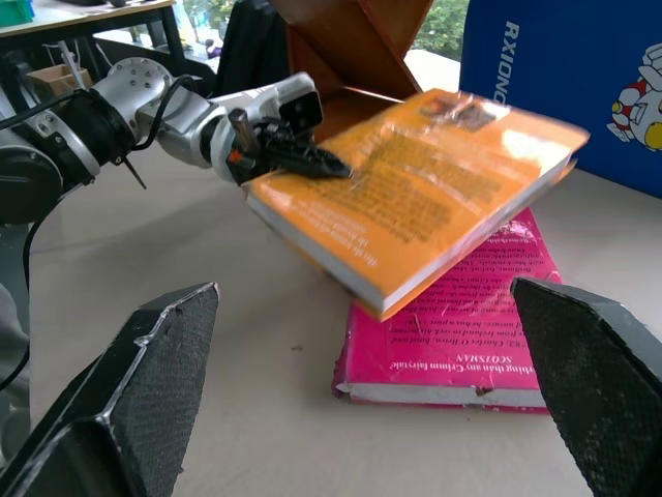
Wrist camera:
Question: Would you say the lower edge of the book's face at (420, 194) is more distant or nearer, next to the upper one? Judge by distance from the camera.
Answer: nearer

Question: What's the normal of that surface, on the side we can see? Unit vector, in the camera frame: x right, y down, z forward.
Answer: (-0.10, -0.70, -0.70)

